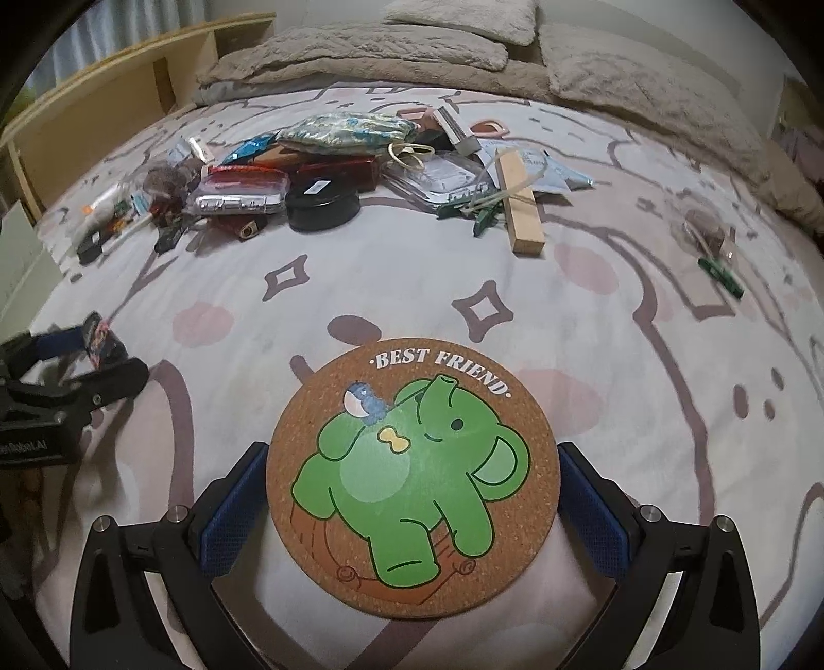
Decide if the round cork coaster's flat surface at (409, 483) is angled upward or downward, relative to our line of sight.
upward
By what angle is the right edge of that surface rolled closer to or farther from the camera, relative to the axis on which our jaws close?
0 degrees
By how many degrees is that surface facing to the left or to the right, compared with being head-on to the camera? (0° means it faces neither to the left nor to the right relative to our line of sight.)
1 degree to the left
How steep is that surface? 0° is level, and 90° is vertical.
3 degrees
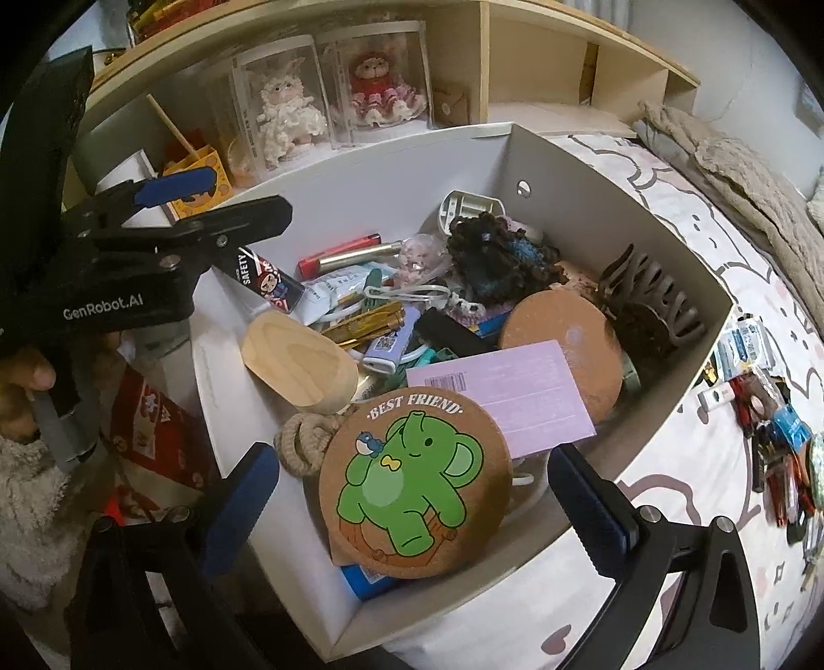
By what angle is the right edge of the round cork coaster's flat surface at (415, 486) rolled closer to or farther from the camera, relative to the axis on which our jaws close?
18 degrees closer to the camera
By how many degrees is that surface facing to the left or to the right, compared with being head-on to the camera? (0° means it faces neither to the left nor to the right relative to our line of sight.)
18 degrees to the left
